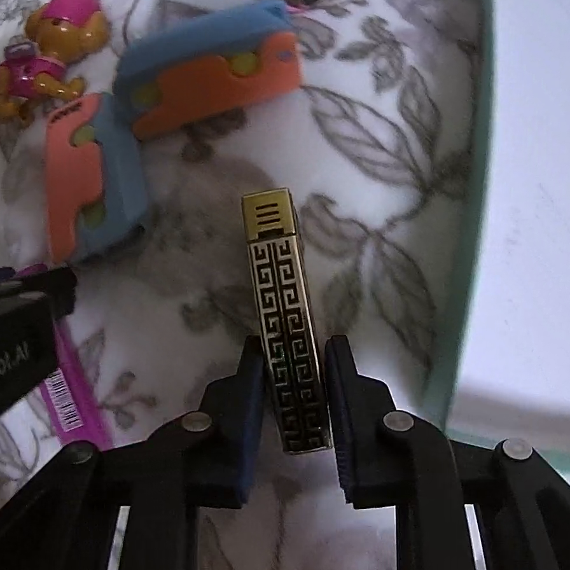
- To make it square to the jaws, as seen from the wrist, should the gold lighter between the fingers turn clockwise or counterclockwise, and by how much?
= Turn it 9 degrees clockwise.
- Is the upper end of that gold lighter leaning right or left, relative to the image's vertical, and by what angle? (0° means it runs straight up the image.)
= 9 degrees left.
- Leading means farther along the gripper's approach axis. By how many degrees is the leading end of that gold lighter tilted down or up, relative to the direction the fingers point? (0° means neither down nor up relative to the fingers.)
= 67 degrees up.
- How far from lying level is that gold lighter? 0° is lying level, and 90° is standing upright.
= 7 degrees.
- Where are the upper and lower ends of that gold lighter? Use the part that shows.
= column 266, row 190 and column 306, row 452
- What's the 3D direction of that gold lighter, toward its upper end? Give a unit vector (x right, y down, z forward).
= [-0.15, -0.99, 0.04]
